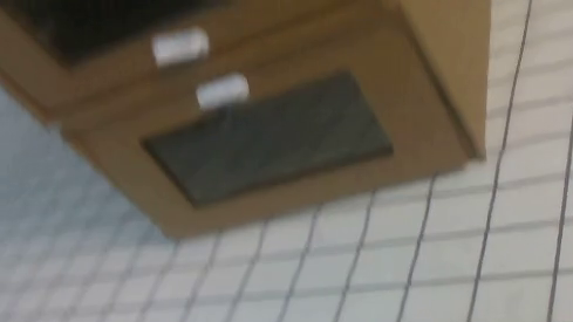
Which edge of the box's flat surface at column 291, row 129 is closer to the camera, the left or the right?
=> the right edge
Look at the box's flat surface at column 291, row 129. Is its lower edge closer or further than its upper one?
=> further
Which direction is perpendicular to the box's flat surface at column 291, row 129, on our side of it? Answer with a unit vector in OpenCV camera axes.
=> x=-0.22, y=0.71, z=-0.67
